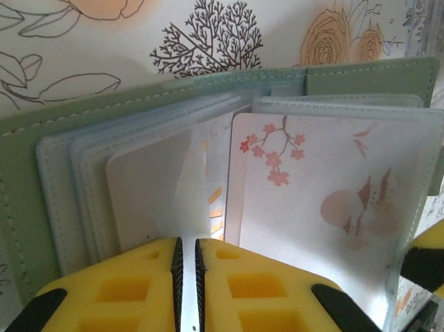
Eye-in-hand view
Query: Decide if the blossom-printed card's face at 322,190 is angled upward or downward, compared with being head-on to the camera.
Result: Downward
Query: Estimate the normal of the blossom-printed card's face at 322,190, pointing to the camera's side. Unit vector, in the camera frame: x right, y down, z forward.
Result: (-0.25, 0.38, -0.89)
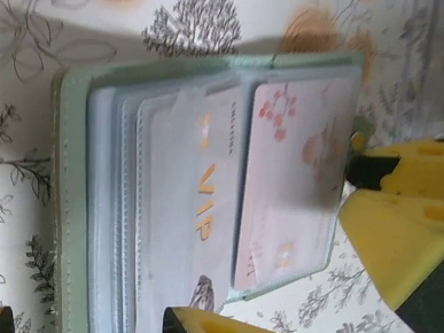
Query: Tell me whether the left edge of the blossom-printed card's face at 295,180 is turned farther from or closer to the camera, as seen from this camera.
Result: Closer to the camera
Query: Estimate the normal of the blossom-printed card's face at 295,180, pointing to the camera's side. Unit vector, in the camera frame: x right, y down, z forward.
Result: (0.72, 0.26, -0.64)
